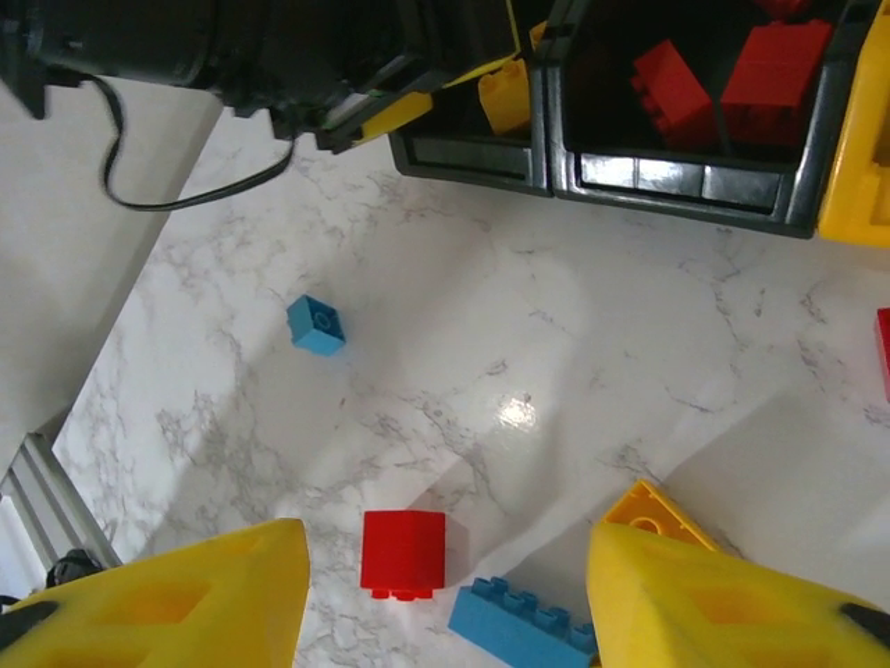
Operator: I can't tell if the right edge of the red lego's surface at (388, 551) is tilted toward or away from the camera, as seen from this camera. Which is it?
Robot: Toward the camera
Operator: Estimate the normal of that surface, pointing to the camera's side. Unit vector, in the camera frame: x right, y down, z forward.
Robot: [-0.52, -0.32, -0.79]
